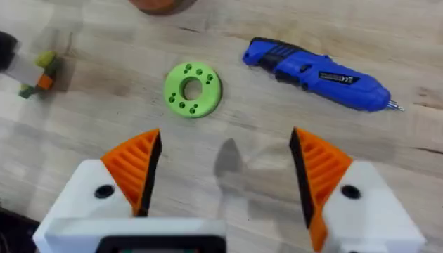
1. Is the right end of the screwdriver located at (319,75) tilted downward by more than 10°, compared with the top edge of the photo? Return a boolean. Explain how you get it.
Ends: right (403,110); left (247,45)
Result: true
